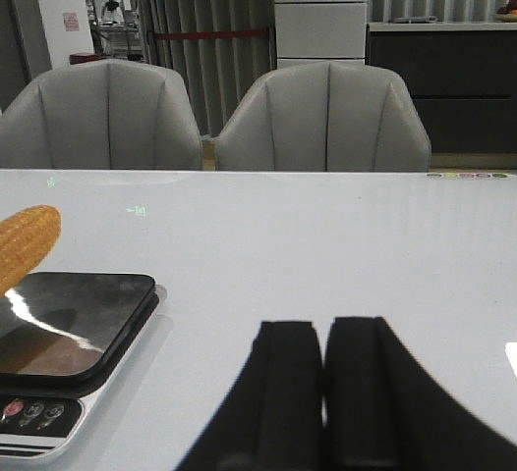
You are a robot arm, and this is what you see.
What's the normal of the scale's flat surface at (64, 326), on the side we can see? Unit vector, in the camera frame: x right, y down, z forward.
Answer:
(-0.06, -0.90, -0.43)
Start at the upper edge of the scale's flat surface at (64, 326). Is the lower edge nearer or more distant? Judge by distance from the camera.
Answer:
nearer
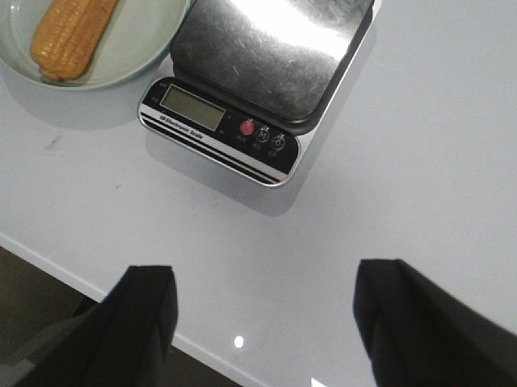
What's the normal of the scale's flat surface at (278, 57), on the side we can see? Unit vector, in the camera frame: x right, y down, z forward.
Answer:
(-0.07, -0.15, -0.99)
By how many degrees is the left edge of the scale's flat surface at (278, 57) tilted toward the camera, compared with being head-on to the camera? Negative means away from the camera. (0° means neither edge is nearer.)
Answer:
-2
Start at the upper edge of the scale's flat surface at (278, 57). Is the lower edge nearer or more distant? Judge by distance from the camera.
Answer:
nearer
